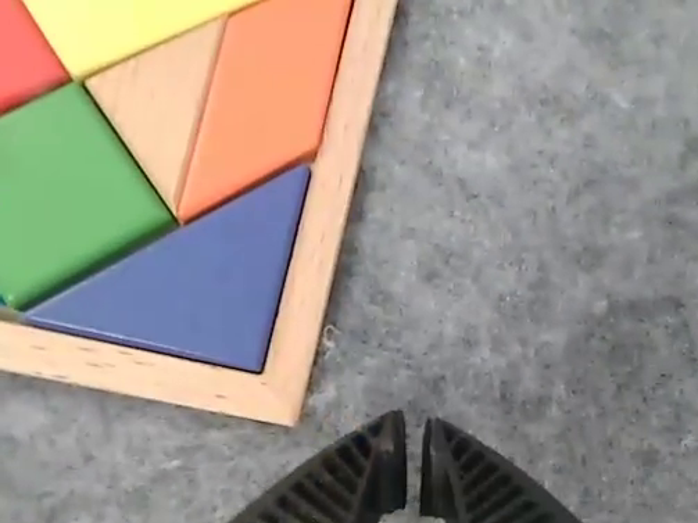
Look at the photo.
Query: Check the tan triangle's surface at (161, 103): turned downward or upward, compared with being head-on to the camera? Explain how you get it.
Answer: Normal (right, down, forward): x=0.05, y=-0.28, z=-0.96
Result: Up
